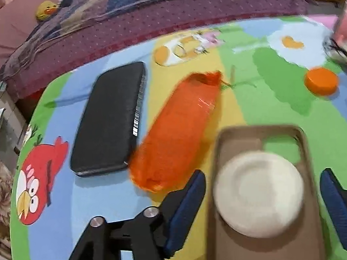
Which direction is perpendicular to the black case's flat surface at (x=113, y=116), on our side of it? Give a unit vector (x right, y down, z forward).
[-0.26, -0.59, -0.76]
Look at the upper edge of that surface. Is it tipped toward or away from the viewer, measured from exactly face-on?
away
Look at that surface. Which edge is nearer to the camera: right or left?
right
